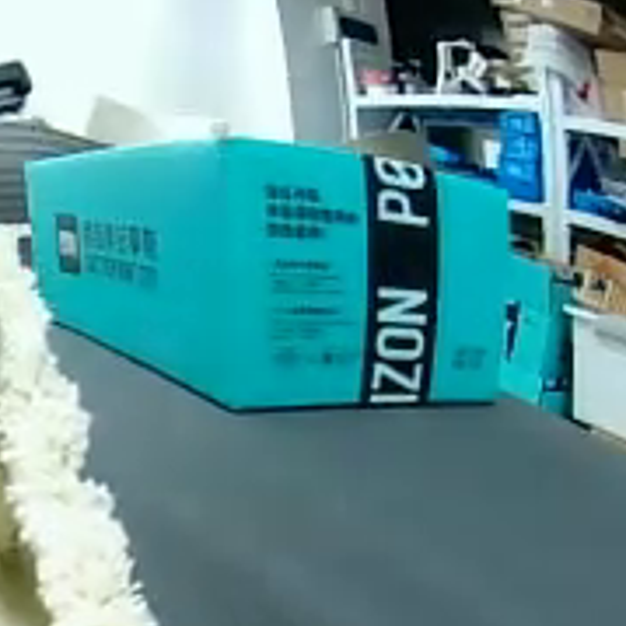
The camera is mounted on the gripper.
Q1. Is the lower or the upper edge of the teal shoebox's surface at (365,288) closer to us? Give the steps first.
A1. Normal (right, down, forward): (0.59, 0.16, -0.79)
Result: upper

